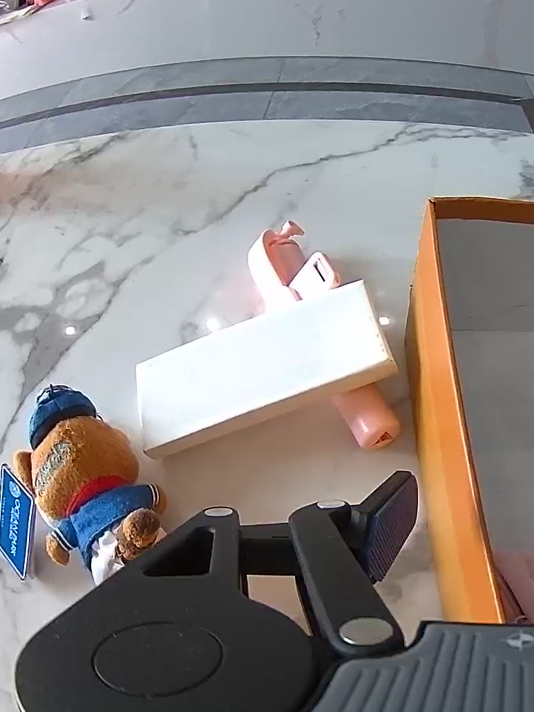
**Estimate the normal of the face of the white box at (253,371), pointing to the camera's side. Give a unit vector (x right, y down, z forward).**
x=-0.34, y=-0.45, z=-0.83

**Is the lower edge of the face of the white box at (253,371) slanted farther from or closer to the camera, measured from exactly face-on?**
Closer.

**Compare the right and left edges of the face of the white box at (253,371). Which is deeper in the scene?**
The left edge.

